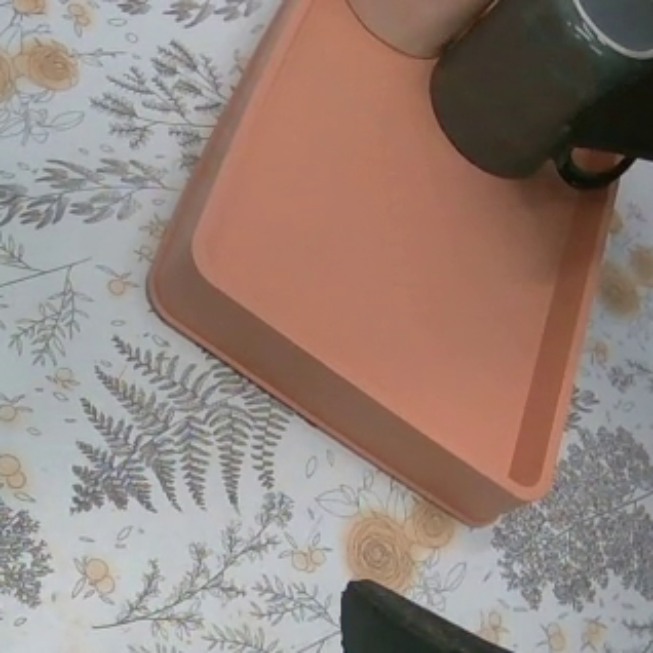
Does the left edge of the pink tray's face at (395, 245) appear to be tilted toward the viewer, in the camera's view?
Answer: yes
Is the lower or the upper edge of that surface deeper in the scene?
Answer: the upper edge
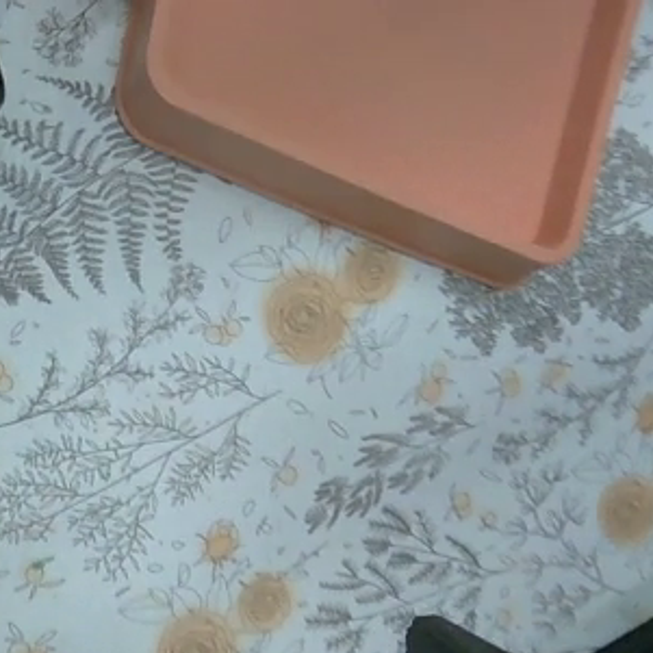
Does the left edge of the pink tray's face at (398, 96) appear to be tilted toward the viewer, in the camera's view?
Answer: yes
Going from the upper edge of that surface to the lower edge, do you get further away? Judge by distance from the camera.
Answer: no
